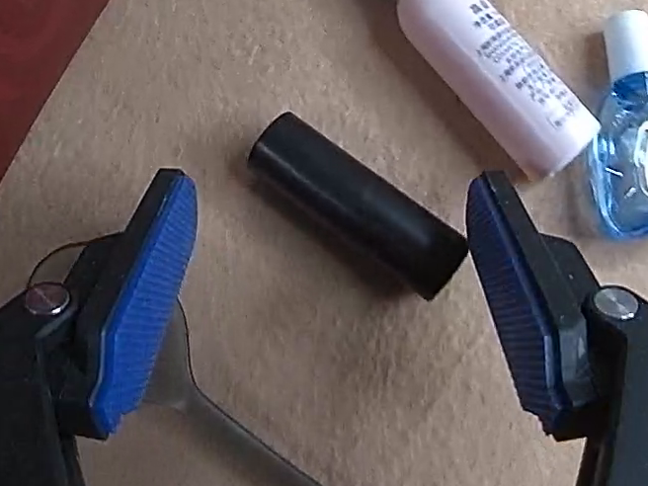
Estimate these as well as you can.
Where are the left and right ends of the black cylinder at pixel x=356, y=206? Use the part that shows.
x=262, y=132 and x=453, y=277

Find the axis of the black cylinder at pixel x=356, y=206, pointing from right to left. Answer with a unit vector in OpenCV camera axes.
x=-0.78, y=-0.62, z=0.05

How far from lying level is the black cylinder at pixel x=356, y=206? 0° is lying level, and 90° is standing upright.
1 degree

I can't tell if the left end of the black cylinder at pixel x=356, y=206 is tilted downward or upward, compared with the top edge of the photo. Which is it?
up

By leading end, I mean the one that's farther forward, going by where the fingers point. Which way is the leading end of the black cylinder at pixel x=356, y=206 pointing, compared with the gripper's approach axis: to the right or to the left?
left

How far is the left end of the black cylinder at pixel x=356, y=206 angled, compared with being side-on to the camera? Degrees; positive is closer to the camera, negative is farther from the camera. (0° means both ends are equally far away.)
-3

